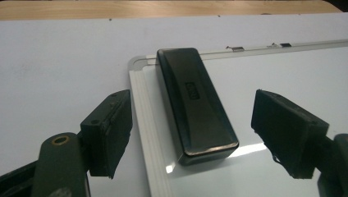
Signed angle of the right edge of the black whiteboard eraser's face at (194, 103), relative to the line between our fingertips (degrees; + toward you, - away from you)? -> -7
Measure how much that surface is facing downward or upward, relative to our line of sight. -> 34 degrees upward.
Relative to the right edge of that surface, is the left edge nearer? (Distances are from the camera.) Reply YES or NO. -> YES
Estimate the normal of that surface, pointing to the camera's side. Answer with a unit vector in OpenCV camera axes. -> x=0.13, y=-0.56, z=-0.82
